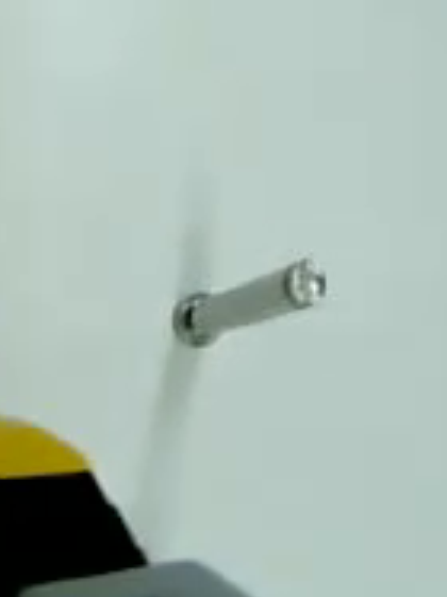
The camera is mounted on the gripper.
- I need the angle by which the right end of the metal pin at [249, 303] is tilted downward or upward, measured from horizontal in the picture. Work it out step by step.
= Ends: right [324, 275]; left [173, 328]
Result: upward by 19°
